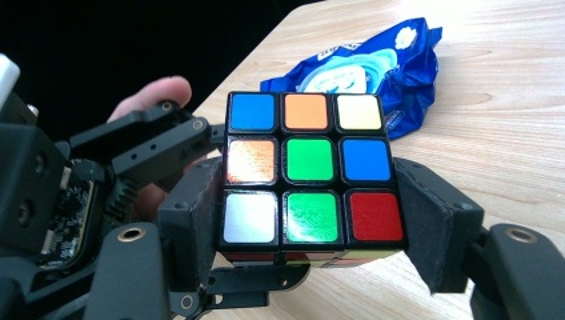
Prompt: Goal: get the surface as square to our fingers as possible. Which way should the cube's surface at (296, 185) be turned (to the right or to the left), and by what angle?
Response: turn it left by 4 degrees

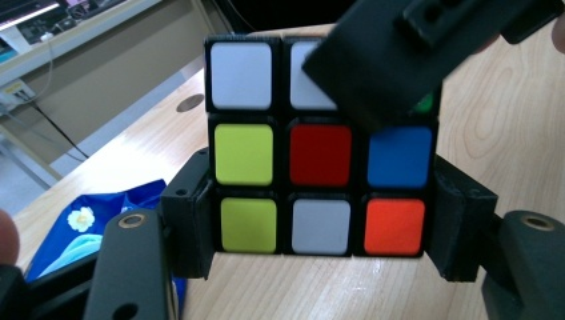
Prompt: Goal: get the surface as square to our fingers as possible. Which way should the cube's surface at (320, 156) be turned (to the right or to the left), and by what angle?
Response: turn it right by 5 degrees

